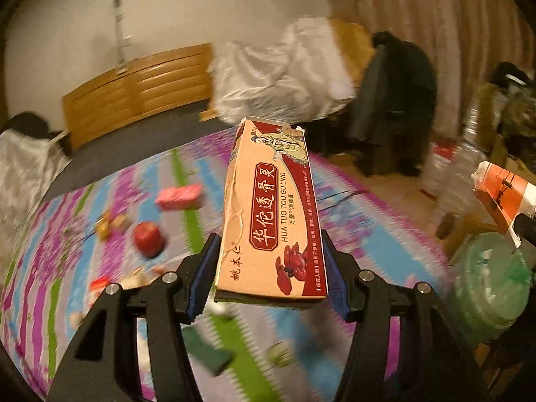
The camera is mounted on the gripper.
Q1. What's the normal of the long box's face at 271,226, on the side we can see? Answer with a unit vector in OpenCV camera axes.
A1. [0.19, -0.60, -0.78]

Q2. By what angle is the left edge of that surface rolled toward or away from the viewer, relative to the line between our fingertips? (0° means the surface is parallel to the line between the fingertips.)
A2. 11° toward the viewer

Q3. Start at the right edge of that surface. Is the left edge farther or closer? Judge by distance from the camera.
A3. closer

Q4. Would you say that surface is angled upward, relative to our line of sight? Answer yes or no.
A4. yes

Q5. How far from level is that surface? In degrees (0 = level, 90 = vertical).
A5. 21°

